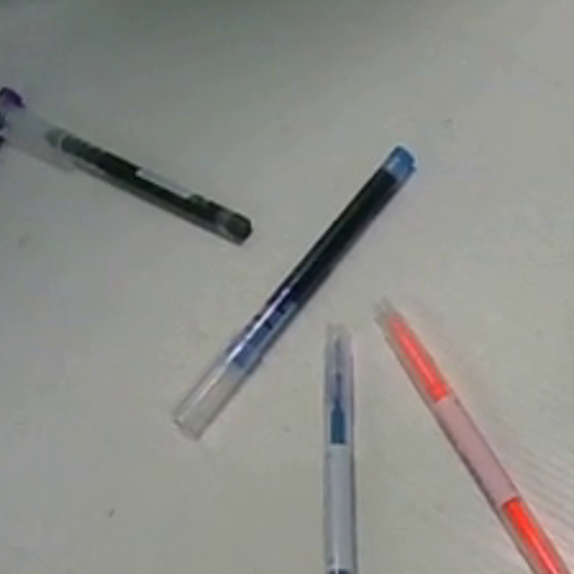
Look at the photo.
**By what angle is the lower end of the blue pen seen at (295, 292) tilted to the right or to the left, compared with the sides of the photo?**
39 degrees to the left

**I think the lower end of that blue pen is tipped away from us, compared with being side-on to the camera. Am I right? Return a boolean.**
false

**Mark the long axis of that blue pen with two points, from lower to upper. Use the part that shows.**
(182, 430) and (409, 152)

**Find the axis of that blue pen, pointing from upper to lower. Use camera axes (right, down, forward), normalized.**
[-0.62, 0.75, -0.23]

